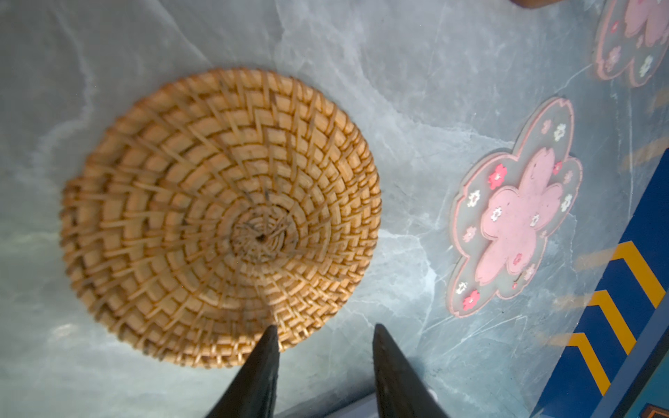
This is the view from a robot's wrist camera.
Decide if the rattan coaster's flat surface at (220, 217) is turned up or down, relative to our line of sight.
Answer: down
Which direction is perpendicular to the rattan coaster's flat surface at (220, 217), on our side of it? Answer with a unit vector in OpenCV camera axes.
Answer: [0.44, 0.33, -0.84]
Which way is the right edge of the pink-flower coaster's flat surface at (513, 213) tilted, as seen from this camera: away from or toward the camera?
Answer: away
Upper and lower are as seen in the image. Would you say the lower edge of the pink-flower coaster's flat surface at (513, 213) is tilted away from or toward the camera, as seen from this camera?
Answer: away
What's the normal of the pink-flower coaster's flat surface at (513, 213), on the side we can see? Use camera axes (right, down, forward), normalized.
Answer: [0.44, 0.33, -0.83]
